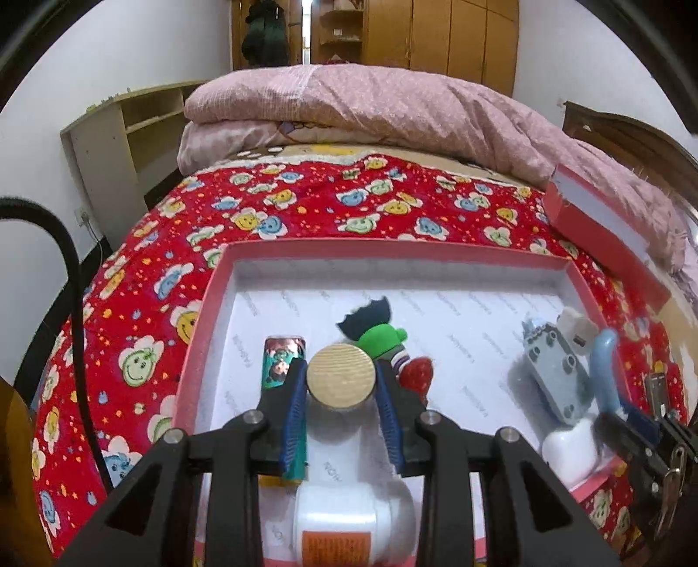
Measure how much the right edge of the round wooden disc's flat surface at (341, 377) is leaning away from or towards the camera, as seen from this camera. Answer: Away by 1°
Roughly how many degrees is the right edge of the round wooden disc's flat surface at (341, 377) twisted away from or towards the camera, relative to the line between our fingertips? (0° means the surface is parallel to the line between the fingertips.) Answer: Towards by 1°
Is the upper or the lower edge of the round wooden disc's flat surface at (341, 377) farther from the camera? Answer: Upper
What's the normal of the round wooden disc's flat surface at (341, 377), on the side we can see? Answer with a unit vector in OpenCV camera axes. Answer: x=0.03, y=-0.52, z=-0.86
